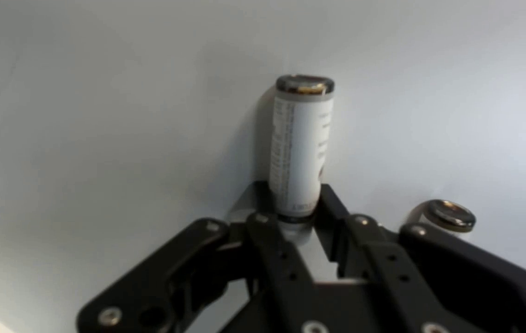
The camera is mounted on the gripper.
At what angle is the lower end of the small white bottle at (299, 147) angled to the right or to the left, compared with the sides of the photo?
to the left by 4°

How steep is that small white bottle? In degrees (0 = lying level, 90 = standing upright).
3°

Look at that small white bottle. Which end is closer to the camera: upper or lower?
the upper end

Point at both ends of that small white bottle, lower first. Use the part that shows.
(293, 218) and (304, 74)

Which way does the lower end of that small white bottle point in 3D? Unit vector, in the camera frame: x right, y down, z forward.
x=-0.03, y=0.92, z=0.39

